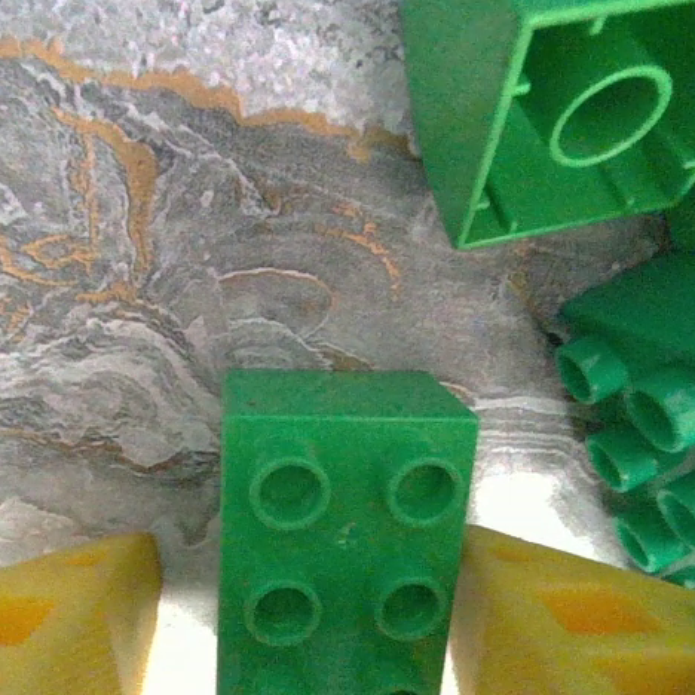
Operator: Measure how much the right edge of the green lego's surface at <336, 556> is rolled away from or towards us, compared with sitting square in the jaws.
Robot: 6° away.
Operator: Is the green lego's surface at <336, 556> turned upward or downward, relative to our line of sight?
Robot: Down.
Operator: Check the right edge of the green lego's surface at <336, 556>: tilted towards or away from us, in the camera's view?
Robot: Away.
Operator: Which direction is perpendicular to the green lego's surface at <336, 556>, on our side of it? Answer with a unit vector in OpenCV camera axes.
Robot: x=0.19, y=0.24, z=-0.95
